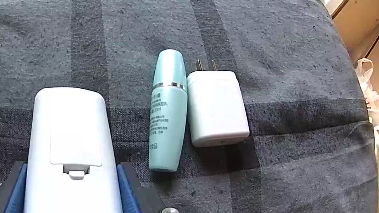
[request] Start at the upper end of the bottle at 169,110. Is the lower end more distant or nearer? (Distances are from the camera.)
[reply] nearer
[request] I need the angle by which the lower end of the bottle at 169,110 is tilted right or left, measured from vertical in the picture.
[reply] left by 3 degrees
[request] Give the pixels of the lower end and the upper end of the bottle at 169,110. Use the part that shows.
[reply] 164,172 and 170,49
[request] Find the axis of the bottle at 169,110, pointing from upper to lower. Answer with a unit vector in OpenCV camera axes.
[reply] [-0.01, 0.93, -0.36]
